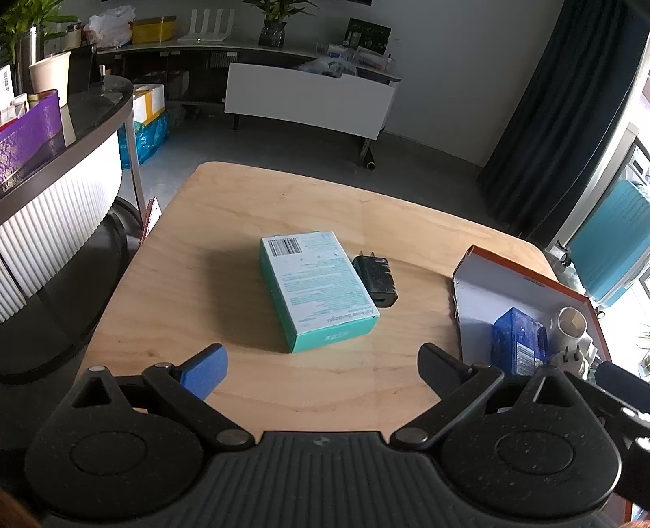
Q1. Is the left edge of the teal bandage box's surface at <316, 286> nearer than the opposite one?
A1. yes

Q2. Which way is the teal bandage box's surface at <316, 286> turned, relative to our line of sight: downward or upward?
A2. up

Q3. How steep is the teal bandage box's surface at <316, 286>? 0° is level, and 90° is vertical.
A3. 1 degree

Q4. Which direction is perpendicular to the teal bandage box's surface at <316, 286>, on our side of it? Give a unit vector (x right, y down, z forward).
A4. x=0.22, y=-0.67, z=-0.71

